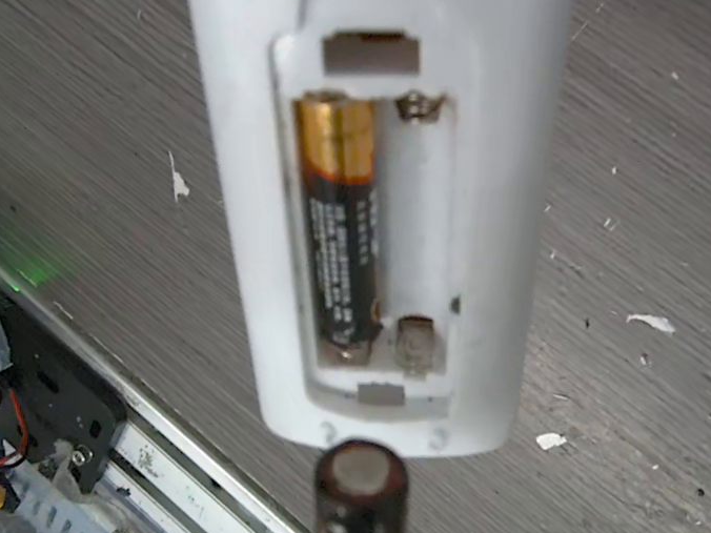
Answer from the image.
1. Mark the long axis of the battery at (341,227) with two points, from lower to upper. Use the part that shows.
(348,358) and (334,92)
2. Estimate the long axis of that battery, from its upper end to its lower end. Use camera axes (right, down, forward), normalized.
(0.04, 0.80, 0.60)
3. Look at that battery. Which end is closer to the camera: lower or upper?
Upper
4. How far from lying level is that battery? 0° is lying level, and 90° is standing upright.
21°
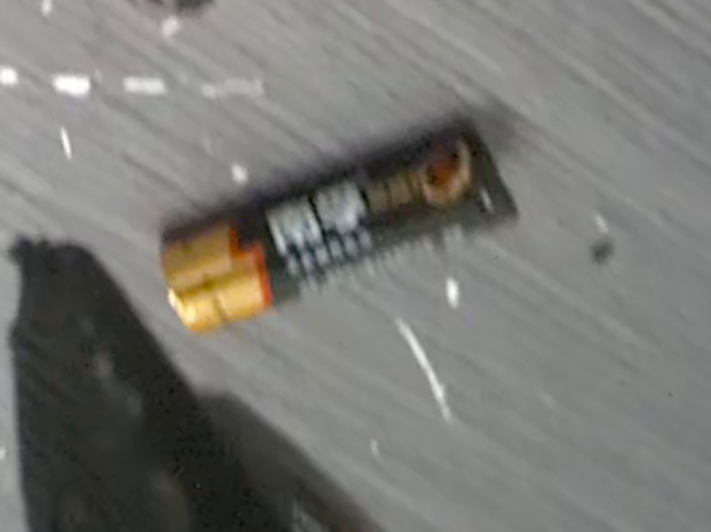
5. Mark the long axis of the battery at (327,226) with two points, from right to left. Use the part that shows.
(492,156) and (168,294)
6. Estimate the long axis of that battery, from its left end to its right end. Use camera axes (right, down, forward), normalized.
(0.91, -0.42, -0.06)
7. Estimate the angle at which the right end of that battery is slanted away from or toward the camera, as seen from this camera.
3° toward
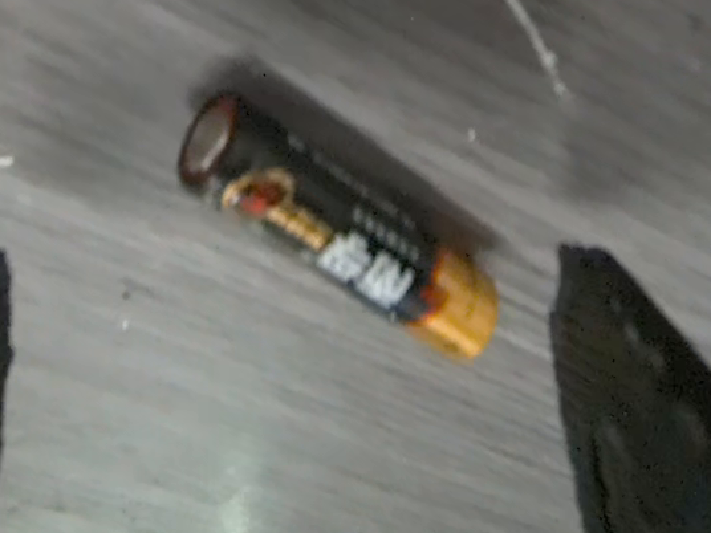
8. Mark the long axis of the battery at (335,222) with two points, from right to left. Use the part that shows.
(491,336) and (193,118)
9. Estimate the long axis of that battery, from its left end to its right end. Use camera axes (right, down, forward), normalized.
(0.68, 0.40, 0.62)
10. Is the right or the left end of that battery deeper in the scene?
Right
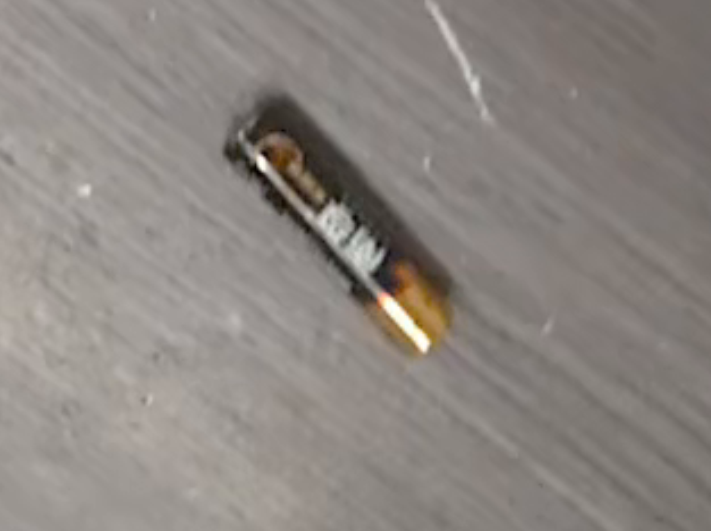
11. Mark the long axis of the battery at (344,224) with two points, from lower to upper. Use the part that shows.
(442,341) and (249,109)
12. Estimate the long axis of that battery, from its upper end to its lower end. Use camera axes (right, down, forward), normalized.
(0.65, 0.72, 0.23)
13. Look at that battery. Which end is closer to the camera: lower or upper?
Upper
